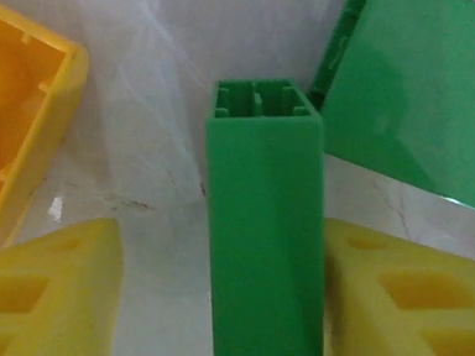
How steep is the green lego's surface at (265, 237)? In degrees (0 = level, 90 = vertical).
3°
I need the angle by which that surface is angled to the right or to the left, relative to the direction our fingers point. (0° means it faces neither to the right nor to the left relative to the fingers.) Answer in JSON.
{"direction": "none", "degrees": 0}
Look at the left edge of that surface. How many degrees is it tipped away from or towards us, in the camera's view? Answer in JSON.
{"direction": "towards", "degrees": 7}
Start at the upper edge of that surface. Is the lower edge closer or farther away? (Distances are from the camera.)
farther away
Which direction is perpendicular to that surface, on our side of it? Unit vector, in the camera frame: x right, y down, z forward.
x=0.06, y=0.36, z=-0.93
